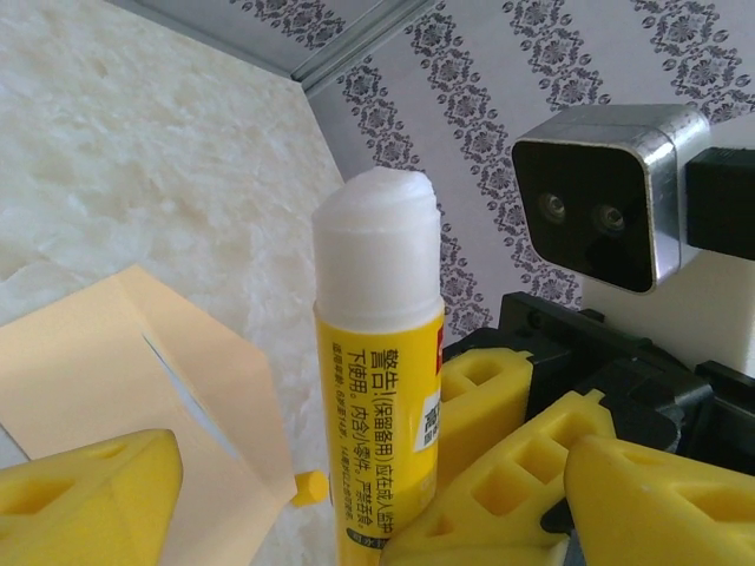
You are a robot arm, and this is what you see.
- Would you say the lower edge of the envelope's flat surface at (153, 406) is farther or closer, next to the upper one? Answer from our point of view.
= Closer.
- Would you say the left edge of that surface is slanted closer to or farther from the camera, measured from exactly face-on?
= Closer to the camera.
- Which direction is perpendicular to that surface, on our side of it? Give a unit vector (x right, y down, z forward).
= x=0.82, y=-0.40, z=-0.42
